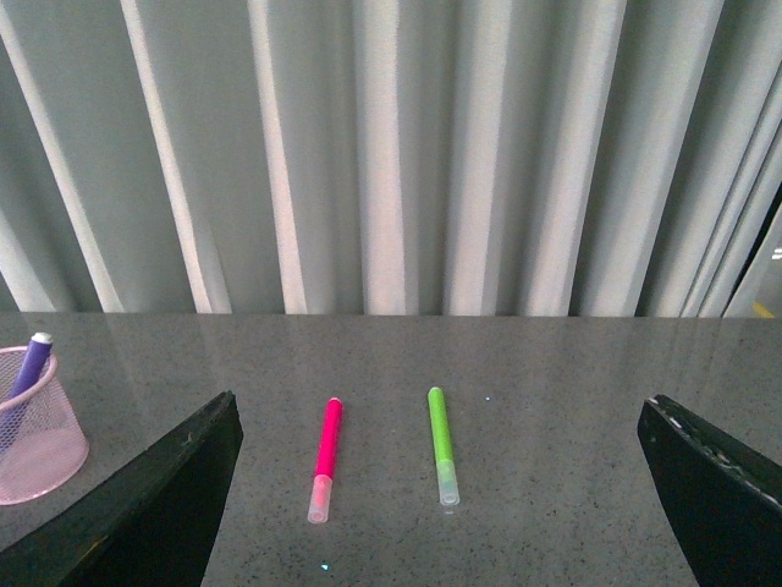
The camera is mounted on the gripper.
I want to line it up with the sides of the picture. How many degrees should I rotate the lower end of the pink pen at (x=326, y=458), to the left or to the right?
Turn it 9 degrees right.

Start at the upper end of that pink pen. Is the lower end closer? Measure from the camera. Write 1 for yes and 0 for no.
1

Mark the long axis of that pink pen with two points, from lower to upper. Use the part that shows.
(x=316, y=523) and (x=336, y=398)

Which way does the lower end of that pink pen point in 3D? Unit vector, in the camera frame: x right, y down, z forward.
(-0.01, 0.50, -0.87)

